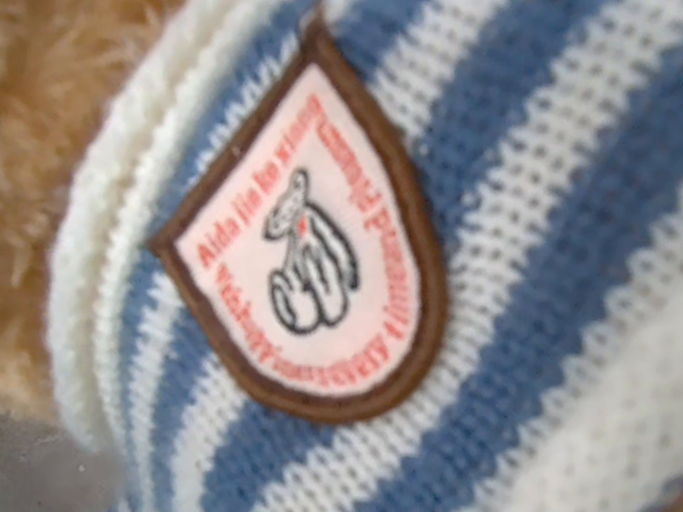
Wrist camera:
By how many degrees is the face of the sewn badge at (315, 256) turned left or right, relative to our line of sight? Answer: 39 deg left
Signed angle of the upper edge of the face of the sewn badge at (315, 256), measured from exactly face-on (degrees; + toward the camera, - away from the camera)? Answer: 1
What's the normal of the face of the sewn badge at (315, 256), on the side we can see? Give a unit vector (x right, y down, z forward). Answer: (-0.60, 0.00, -0.80)
